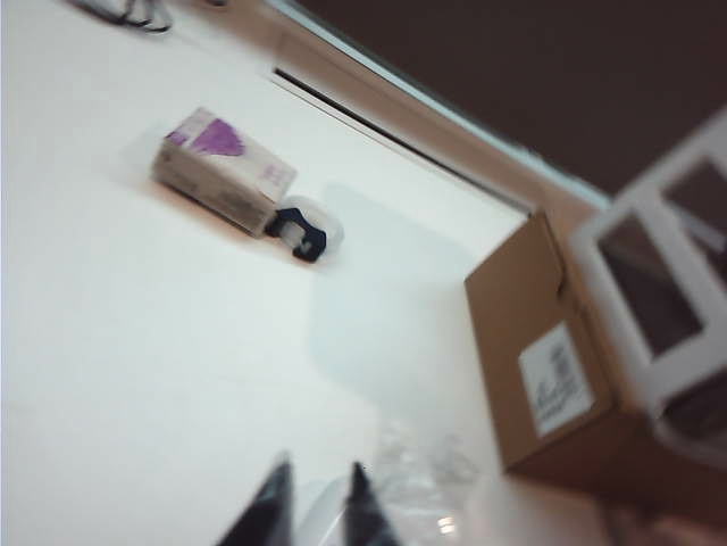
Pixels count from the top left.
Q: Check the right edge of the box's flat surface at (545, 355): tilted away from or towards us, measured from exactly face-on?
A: Towards.
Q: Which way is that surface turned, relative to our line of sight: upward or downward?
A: Up.
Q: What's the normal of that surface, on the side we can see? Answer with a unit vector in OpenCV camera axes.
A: [-0.85, -0.39, -0.37]
